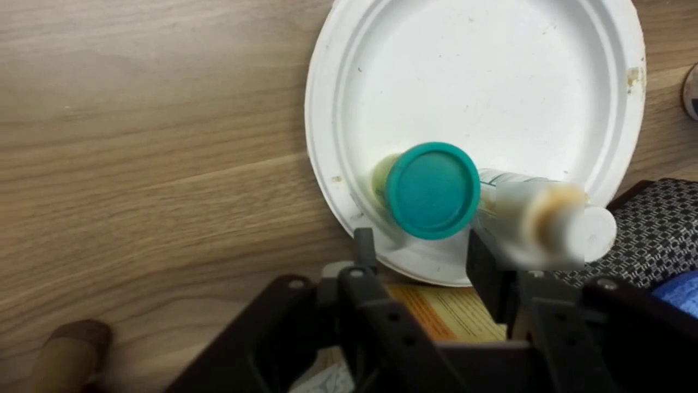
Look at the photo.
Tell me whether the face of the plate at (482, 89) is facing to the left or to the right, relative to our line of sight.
Right
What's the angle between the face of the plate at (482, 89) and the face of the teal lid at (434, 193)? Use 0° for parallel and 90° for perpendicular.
2°
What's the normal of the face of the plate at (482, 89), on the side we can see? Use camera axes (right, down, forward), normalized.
(0.16, 0.19, -0.97)
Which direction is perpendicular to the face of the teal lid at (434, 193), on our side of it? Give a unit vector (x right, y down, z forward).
(0.16, 0.17, -0.97)
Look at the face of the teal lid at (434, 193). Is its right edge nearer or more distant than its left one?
More distant
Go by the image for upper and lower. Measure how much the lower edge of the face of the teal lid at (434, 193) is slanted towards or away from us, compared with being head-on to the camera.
10° away
